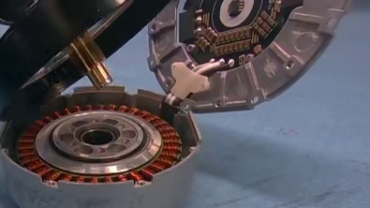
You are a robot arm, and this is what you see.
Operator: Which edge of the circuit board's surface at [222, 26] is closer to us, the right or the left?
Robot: Right.
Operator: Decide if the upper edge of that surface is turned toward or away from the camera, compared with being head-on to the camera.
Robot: Away.
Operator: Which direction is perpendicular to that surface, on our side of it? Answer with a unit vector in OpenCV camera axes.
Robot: (-0.55, -0.14, -0.82)
